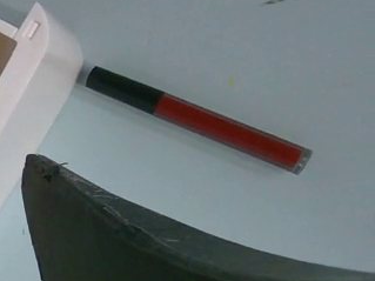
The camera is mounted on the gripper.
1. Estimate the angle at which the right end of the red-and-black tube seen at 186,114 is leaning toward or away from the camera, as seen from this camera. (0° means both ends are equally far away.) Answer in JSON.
{"direction": "toward", "degrees": 2}
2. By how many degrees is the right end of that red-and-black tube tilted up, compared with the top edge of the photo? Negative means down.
-22
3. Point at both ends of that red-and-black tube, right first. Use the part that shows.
306,163 and 88,73
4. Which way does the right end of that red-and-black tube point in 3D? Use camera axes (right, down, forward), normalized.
(0.90, 0.44, -0.01)
